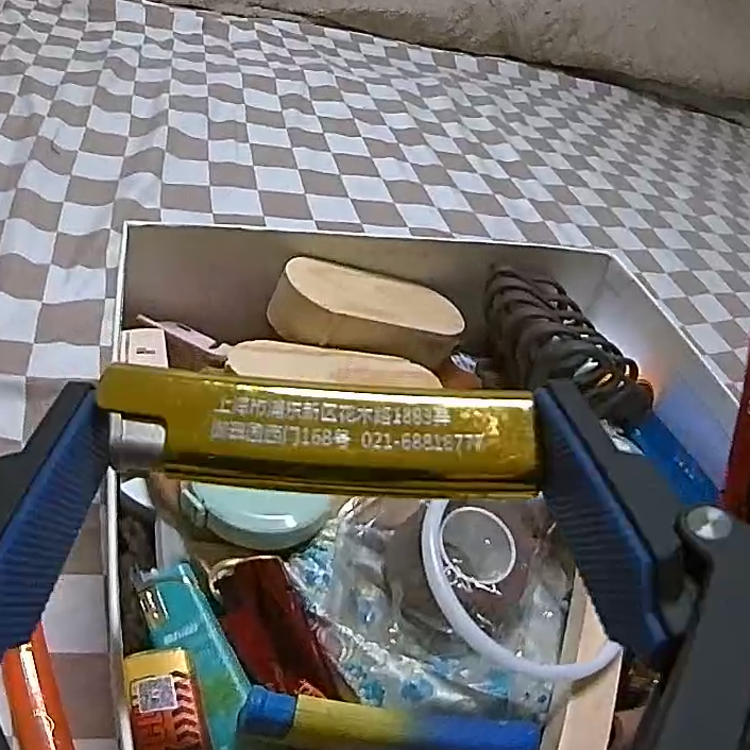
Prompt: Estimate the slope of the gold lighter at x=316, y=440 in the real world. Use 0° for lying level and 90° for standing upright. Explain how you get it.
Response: Ends: right x=540, y=453; left x=93, y=409
Axis, left to right (right, down, forward): [0.99, 0.09, 0.12]
Up: [0.35, -0.66, -0.66]
Result: 12°

